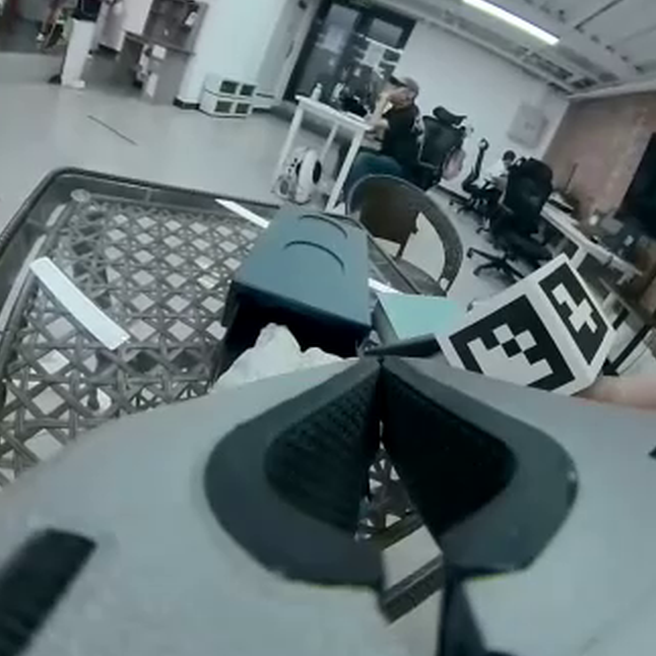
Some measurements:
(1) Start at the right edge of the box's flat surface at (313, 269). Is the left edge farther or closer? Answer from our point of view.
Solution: closer
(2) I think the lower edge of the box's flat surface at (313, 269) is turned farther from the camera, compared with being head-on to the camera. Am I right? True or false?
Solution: false
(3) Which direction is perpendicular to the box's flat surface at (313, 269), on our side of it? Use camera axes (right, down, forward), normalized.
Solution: x=0.36, y=-0.67, z=-0.65
